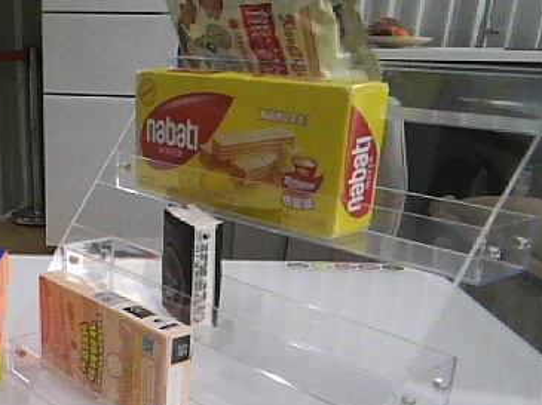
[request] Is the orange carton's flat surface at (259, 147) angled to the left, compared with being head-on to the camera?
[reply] Yep
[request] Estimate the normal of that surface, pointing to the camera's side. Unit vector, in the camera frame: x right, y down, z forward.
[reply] x=-0.66, y=0.12, z=-0.74
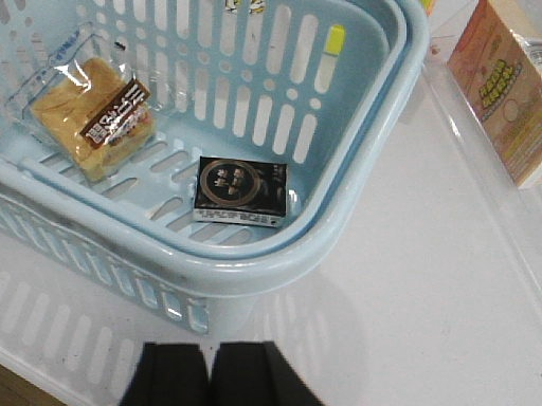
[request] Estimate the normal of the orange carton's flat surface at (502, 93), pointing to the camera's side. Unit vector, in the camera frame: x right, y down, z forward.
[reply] x=-0.96, y=0.13, z=-0.23
